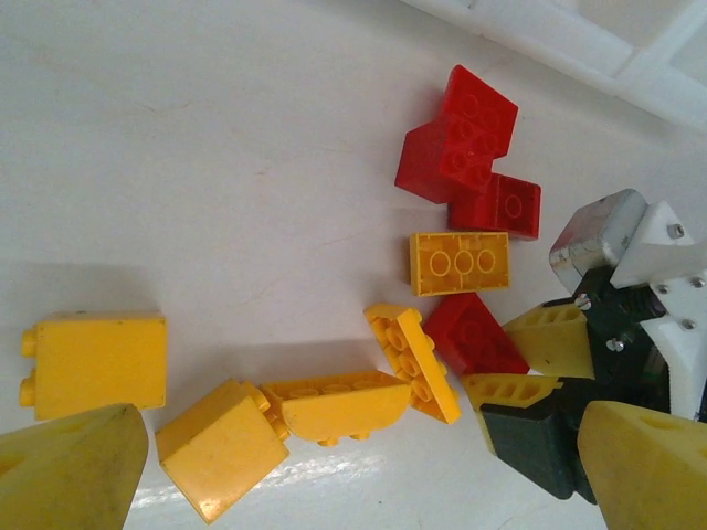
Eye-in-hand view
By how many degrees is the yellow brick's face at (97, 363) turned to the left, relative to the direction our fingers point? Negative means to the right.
-32
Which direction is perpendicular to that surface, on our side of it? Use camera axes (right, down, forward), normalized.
[0.48, -0.01, -0.88]
